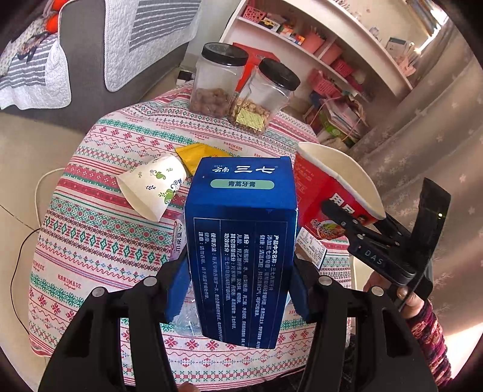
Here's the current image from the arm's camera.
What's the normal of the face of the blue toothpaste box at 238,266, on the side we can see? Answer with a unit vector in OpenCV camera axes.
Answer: (-0.13, 0.16, -0.98)
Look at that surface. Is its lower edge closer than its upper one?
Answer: no
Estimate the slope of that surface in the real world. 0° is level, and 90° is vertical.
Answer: 49 degrees
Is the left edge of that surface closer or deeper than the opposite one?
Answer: deeper
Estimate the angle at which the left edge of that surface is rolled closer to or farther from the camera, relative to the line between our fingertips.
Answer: 9 degrees farther from the camera
